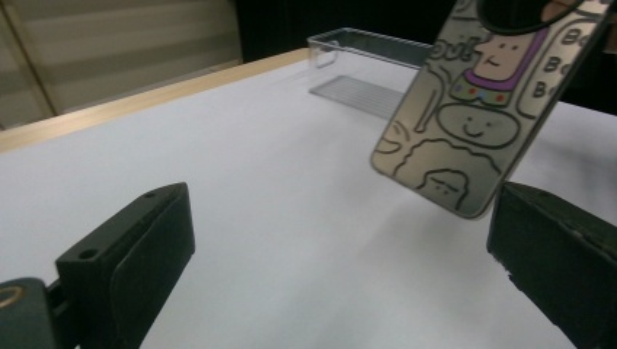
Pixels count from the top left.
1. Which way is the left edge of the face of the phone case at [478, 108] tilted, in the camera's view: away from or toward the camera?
Away from the camera.
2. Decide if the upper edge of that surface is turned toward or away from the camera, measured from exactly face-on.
Away from the camera.
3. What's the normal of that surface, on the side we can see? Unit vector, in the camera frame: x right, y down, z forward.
(-0.63, -0.24, -0.74)
